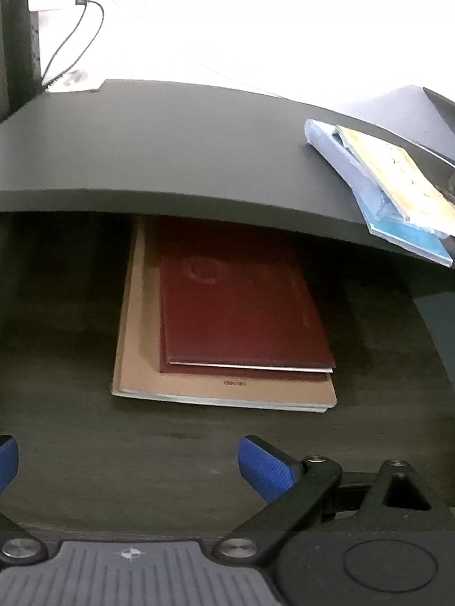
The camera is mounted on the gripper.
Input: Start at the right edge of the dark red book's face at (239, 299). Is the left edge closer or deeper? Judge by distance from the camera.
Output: closer
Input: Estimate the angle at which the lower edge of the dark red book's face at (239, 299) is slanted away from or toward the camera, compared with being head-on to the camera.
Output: toward by 46°
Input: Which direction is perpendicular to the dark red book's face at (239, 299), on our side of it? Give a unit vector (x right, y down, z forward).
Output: [0.19, -0.70, -0.69]
